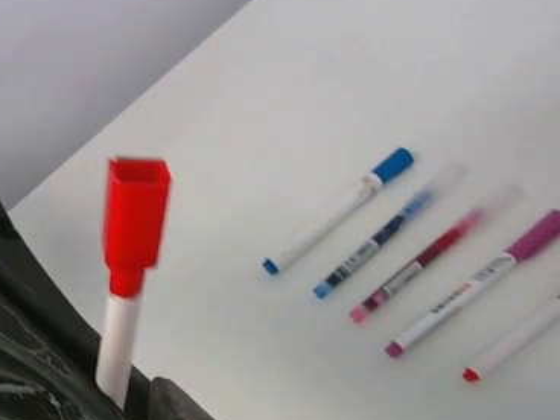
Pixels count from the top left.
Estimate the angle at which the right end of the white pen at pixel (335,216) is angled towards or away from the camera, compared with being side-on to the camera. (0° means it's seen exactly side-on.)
away from the camera by 19 degrees
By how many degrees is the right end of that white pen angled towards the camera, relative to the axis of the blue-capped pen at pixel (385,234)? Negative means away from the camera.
5
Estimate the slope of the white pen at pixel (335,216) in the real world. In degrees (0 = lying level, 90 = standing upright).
1 degree
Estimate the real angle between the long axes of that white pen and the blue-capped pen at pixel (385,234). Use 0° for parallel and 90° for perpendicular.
5 degrees
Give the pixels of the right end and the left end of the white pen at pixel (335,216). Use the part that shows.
(408,151) and (269,274)
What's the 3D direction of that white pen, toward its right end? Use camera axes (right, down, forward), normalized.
(0.71, -0.65, 0.28)
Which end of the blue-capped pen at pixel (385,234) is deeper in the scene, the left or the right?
the right end
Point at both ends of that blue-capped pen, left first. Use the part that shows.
(317,295) and (462,164)
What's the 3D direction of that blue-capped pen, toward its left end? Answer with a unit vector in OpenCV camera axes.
(-0.68, 0.63, -0.37)
